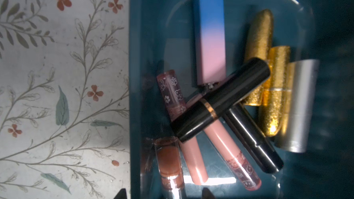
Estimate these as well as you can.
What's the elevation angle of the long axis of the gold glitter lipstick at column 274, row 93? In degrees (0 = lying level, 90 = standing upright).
1°.
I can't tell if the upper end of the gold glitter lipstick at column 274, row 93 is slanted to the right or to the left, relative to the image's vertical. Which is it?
To the right.
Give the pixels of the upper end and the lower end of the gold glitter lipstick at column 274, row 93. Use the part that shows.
column 281, row 45 and column 267, row 136
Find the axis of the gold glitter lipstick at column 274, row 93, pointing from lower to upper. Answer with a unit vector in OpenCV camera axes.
(0.04, -1.00, -0.03)
